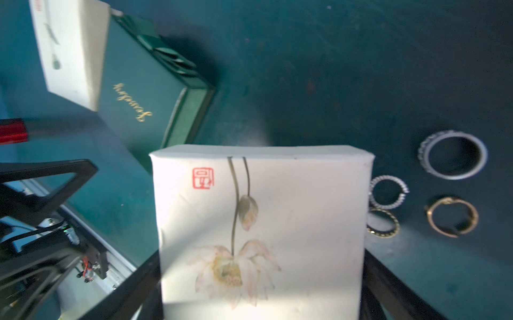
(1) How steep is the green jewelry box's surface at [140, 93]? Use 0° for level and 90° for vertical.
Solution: 1°
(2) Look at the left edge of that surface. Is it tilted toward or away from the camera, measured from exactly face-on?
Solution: away from the camera
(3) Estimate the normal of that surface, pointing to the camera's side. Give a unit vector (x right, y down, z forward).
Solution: x=-0.41, y=0.26, z=-0.87
